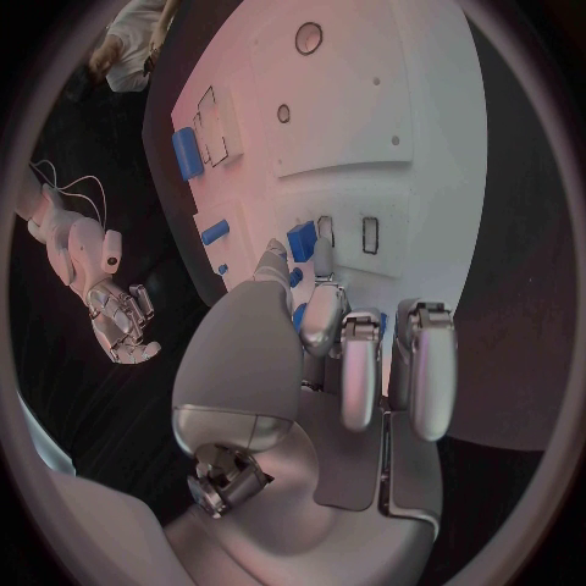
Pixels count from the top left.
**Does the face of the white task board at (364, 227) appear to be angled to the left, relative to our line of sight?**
yes

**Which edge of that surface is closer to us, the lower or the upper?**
upper

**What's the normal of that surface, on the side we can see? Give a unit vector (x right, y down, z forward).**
[-0.56, 0.55, -0.61]

